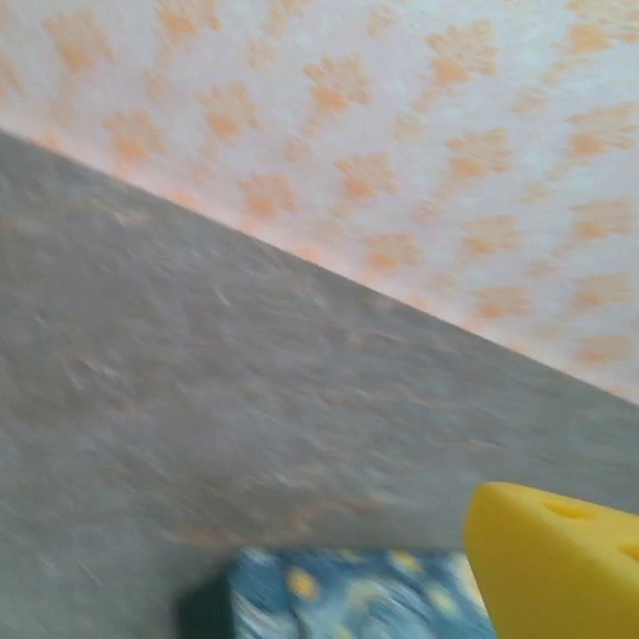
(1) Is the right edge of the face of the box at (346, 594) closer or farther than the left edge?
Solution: farther
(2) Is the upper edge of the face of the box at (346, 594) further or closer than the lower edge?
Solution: further
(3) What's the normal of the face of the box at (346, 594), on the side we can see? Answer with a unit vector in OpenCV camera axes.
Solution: x=0.53, y=-0.59, z=-0.61
